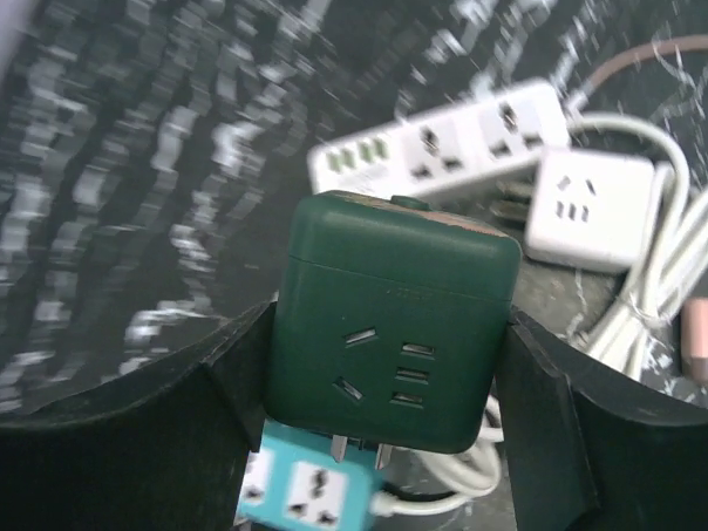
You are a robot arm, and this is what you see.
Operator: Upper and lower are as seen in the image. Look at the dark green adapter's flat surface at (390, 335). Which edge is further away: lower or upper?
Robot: Lower
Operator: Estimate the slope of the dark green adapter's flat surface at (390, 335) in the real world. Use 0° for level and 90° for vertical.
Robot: 21°
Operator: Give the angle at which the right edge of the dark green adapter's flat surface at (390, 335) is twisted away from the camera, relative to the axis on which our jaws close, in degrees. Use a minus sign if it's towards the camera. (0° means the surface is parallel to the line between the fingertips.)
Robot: -1
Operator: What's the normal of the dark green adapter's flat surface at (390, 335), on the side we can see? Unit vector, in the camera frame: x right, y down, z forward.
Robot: x=-0.12, y=0.18, z=-0.98
